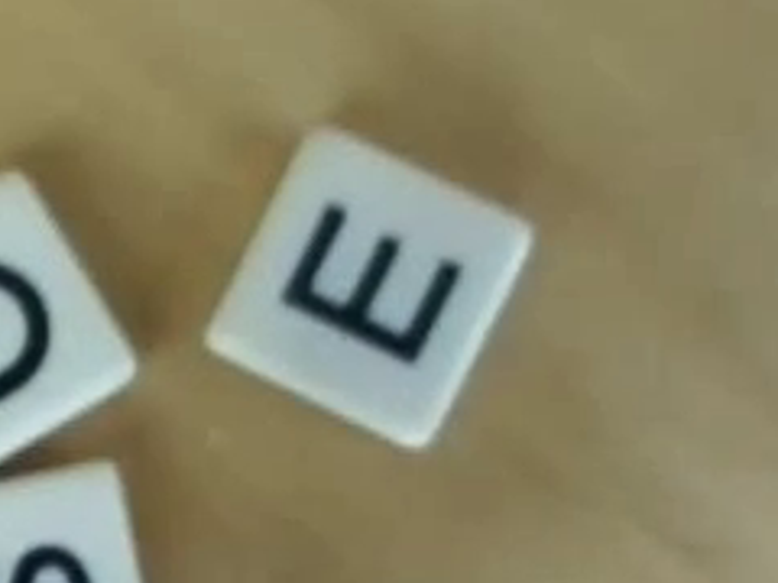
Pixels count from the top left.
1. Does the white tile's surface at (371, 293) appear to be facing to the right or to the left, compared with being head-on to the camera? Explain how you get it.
Normal (right, down, forward): (0.20, -0.08, -0.98)
Result: Right.
